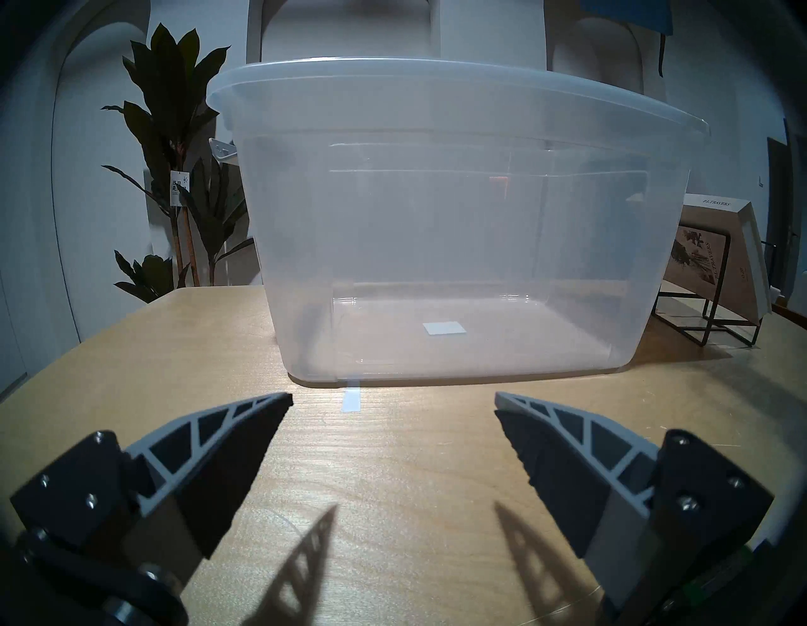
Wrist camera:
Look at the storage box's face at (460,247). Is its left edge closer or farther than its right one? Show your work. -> Normal (right, down, forward): x=0.10, y=0.44, z=-0.89
Result: Closer
